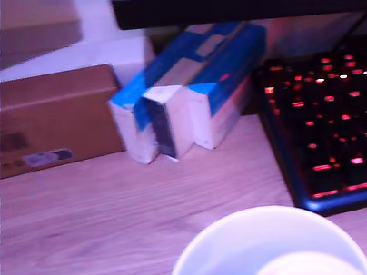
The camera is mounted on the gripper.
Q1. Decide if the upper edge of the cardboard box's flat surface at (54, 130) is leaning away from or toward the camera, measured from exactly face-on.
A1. toward the camera

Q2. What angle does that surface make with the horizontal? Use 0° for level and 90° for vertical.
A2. 88°

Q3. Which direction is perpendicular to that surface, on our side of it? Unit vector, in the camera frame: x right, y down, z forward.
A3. (0.20, 0.62, -0.76)

